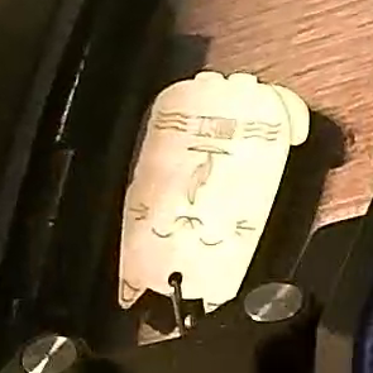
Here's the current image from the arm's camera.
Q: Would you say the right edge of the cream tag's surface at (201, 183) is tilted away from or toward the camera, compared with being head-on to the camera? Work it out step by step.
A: Normal (right, down, forward): x=-0.42, y=-0.44, z=-0.79
Result: toward
